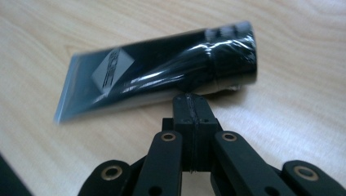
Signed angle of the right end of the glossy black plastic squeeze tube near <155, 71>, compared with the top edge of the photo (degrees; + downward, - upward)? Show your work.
Ends: right <256, 52>; left <46, 93>
Result: -11

